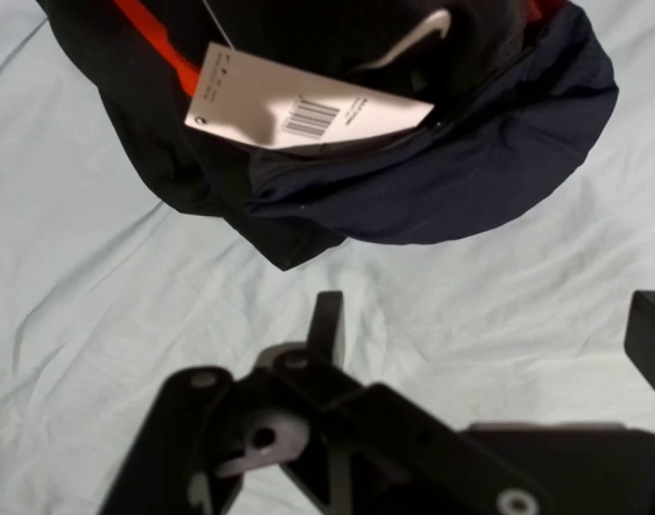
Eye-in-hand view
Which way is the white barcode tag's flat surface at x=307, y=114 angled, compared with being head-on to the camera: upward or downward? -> Downward.
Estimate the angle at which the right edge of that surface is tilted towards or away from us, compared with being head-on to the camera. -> 5 deg away from us.
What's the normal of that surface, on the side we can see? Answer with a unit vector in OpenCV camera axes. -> (0.08, 0.93, -0.37)
